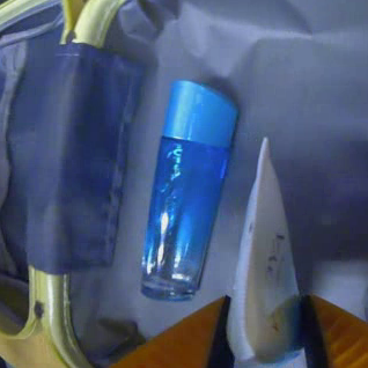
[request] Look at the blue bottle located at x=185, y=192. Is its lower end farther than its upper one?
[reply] yes
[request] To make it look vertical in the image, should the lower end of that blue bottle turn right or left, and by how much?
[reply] turn it 12° right
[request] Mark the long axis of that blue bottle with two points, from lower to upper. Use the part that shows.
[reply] x=166, y=300 and x=210, y=84
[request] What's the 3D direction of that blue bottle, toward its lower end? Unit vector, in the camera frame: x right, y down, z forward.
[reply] [-0.18, 0.96, 0.20]
